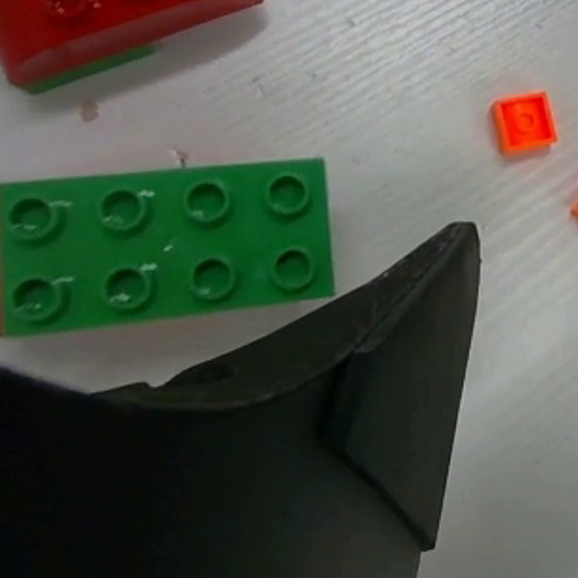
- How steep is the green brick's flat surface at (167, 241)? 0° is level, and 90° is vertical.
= 1°
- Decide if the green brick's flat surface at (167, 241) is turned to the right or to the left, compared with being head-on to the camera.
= Left
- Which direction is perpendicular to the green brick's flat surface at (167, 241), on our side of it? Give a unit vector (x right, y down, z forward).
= x=-0.11, y=0.04, z=-0.99
